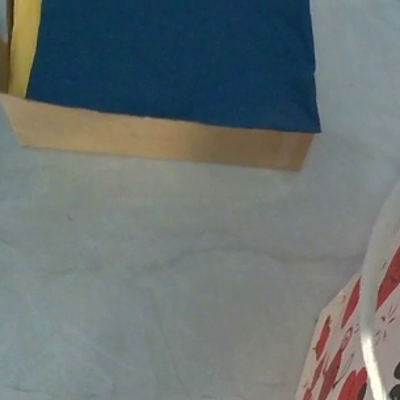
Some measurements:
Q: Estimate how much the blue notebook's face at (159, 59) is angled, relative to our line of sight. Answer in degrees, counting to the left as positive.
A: 0
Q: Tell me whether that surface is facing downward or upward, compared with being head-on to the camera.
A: up
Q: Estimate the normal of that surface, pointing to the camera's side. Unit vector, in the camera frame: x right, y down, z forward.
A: (0.01, -0.52, -0.85)
